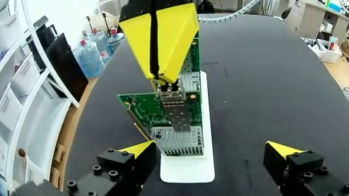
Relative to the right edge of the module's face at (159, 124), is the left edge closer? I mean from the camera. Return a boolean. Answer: false
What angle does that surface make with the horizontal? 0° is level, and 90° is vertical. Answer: 83°
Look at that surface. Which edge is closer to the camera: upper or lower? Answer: the upper edge
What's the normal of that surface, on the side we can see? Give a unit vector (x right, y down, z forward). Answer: (-0.08, 0.69, -0.72)
